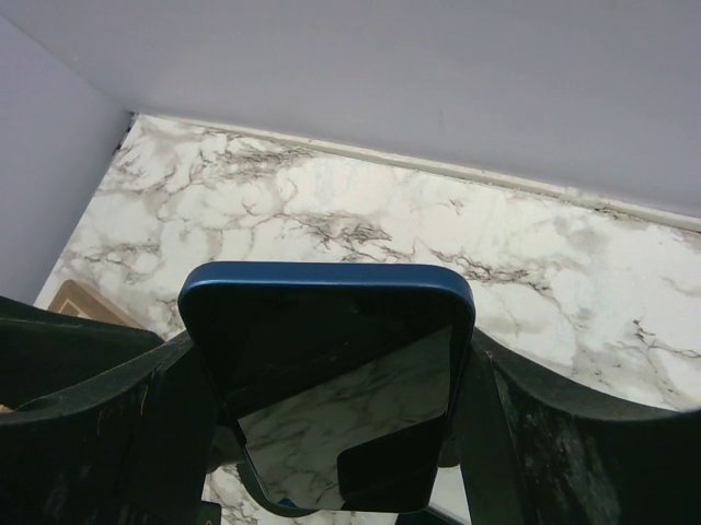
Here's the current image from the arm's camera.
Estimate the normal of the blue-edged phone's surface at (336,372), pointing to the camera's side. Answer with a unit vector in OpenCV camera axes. [-0.04, 0.64, -0.77]
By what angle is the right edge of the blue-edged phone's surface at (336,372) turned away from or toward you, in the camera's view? Toward by 6 degrees.
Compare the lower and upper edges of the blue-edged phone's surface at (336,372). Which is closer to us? Upper.
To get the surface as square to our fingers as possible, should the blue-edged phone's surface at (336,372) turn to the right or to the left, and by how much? Turn it right by 2 degrees.
